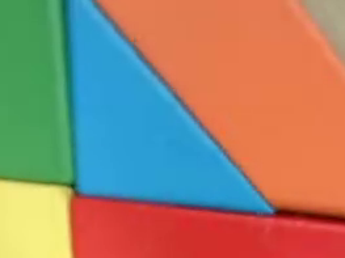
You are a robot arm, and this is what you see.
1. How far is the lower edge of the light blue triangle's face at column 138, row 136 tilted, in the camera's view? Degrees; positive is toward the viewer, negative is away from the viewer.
-4
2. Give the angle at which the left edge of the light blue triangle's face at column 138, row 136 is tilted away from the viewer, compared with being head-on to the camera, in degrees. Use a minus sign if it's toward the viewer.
17
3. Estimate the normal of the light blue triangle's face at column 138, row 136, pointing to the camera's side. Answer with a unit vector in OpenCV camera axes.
[-0.25, 0.06, -0.97]
